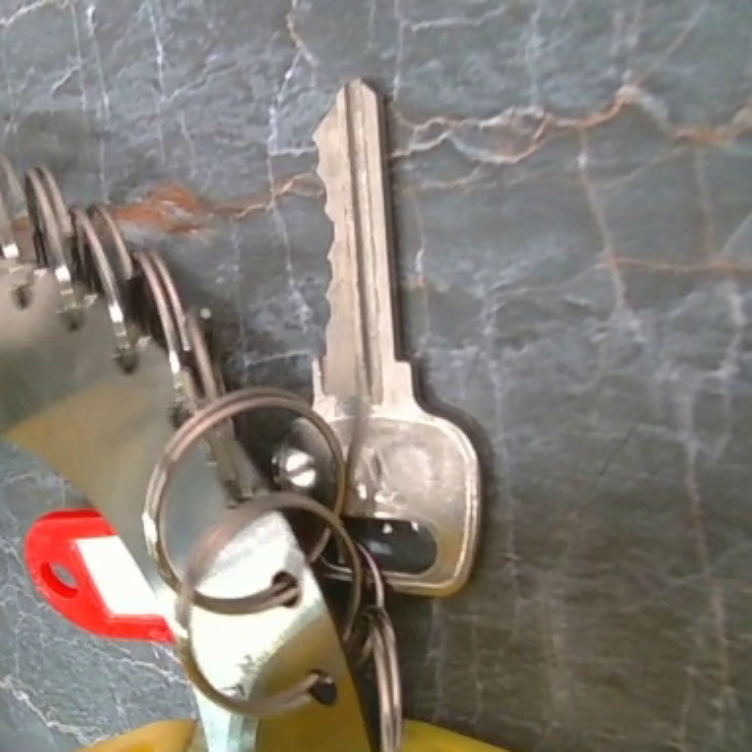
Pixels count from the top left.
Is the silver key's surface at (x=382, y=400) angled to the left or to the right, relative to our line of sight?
left
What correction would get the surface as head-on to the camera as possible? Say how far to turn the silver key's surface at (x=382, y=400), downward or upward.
turn it up by 9°
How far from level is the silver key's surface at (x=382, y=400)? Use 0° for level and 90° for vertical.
0°
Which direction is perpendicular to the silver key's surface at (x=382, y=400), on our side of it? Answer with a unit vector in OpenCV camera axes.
x=-0.51, y=0.11, z=-0.85
